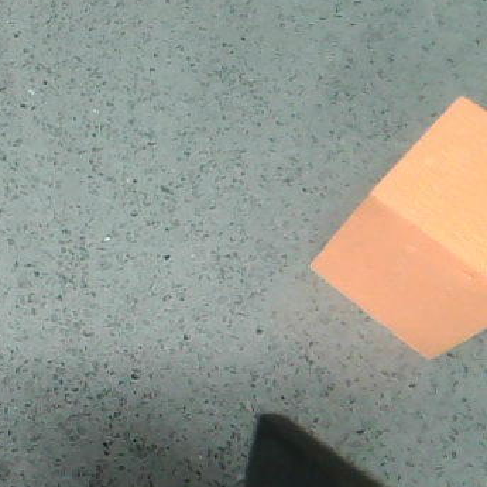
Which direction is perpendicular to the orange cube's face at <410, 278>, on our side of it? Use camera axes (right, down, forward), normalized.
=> [-0.59, 0.63, -0.50]
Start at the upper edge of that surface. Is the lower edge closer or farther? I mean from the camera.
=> farther
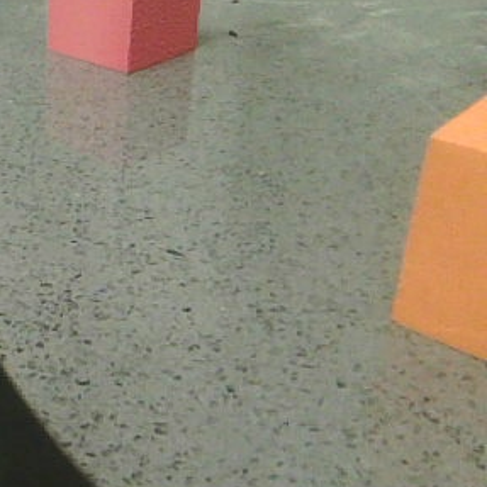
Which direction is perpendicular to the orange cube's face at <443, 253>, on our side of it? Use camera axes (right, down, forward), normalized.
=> [-0.53, 0.37, -0.76]
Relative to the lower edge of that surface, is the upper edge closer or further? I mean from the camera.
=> closer
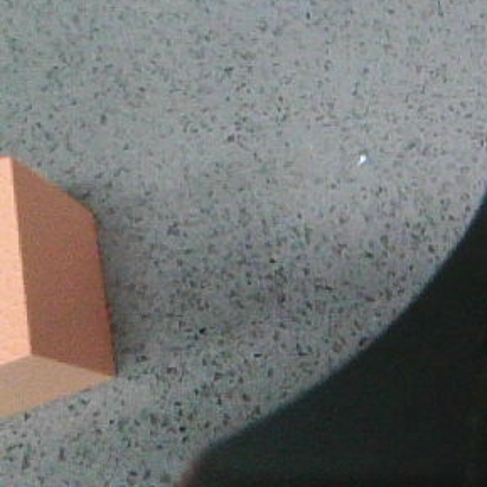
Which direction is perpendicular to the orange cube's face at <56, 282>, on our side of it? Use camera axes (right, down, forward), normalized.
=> [0.94, -0.30, -0.17]
